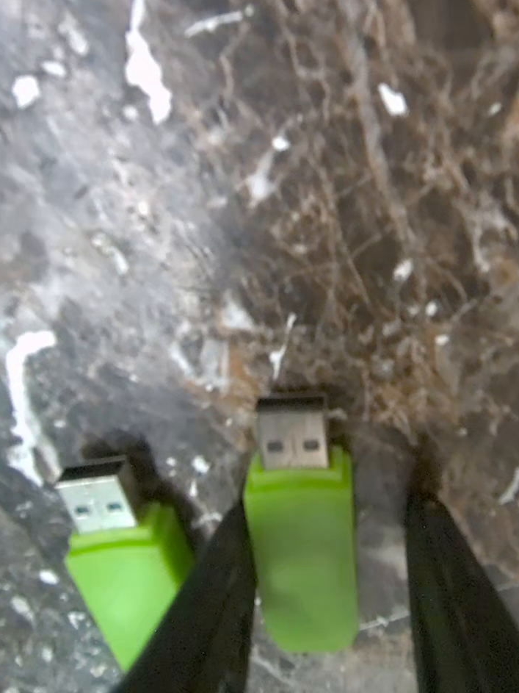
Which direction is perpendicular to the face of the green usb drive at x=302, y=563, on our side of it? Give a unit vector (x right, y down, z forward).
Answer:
(-0.11, 0.54, -0.83)
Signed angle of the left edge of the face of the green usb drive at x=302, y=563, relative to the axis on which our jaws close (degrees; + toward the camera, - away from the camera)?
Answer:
2
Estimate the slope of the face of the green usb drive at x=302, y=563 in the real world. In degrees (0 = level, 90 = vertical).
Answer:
2 degrees
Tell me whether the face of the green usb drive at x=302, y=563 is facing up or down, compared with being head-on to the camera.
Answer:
Down
